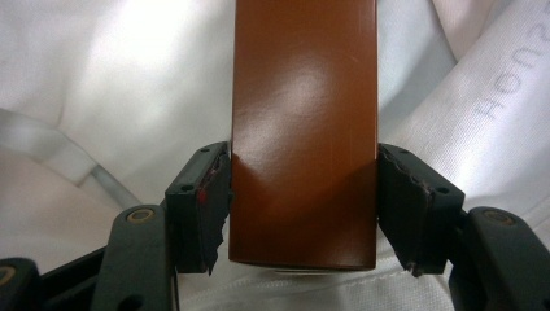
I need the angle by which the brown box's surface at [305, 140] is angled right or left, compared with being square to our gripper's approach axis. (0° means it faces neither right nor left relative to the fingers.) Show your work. Normal (right, down, forward): [-0.07, -0.02, -1.00]
Fingers: [0.00, -0.30, 0.95]
Result: left by 4 degrees
